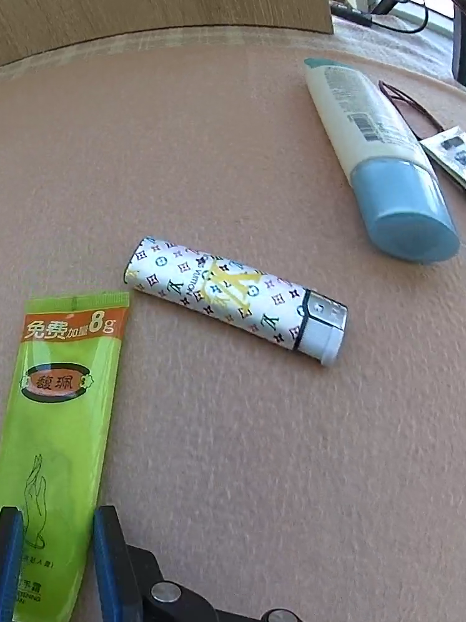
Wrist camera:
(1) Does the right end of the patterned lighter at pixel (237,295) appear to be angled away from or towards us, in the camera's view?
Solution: towards
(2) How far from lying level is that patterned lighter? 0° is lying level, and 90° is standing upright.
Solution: 0 degrees
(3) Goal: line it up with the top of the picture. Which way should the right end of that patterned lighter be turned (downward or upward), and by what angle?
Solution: turn it 21 degrees up
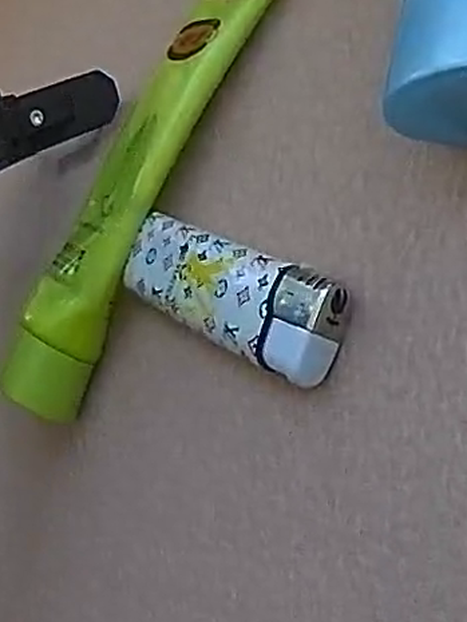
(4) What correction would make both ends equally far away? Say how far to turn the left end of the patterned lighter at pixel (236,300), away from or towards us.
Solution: turn it 52 degrees towards us
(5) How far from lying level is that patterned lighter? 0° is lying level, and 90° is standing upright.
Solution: 1 degree
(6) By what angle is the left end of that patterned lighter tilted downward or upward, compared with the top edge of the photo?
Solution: 27 degrees up
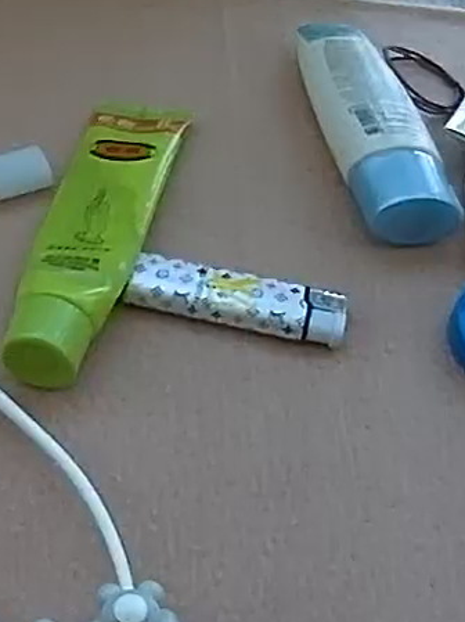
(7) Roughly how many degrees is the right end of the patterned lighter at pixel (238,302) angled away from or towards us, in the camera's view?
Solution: 2 degrees towards
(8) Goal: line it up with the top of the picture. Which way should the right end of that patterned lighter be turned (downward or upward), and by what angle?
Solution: turn it 12 degrees up
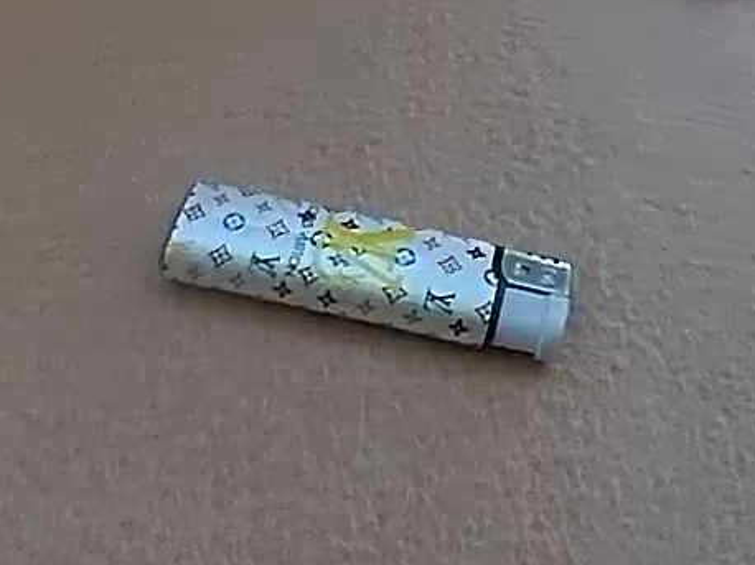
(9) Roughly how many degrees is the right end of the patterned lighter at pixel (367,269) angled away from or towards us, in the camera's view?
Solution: 6 degrees towards
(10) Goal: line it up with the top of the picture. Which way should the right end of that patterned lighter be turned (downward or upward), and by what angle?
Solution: turn it 13 degrees up
